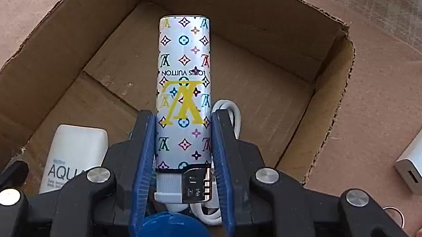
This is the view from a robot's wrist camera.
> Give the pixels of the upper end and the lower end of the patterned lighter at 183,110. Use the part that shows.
183,15 and 183,203
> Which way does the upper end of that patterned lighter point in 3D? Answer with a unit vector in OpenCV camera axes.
x=-0.02, y=-1.00, z=0.09
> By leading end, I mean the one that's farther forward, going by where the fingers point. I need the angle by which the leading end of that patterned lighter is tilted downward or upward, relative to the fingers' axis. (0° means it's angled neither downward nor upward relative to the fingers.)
55 degrees up
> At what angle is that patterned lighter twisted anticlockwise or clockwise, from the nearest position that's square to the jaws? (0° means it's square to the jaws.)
0 degrees
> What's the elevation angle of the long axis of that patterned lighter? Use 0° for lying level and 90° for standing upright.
11 degrees
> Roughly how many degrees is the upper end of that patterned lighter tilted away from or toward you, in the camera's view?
7 degrees away
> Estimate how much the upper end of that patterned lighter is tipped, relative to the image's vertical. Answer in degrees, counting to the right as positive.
0
